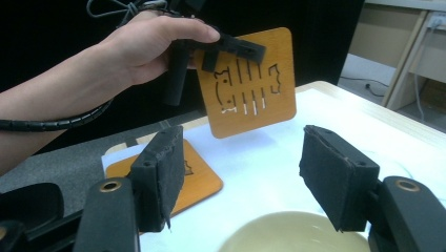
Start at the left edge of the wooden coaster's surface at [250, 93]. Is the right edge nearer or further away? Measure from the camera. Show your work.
Normal (right, down, forward): (0.18, 0.40, -0.90)
Result: further away
